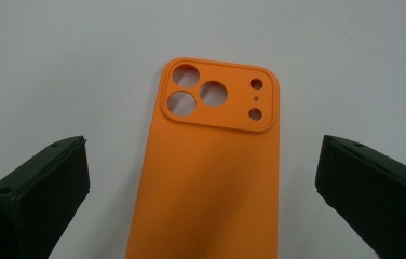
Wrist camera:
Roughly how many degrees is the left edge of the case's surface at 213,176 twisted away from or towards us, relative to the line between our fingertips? 0°
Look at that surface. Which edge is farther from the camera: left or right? right
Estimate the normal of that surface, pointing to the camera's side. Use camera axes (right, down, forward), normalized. [0.10, -0.31, -0.95]
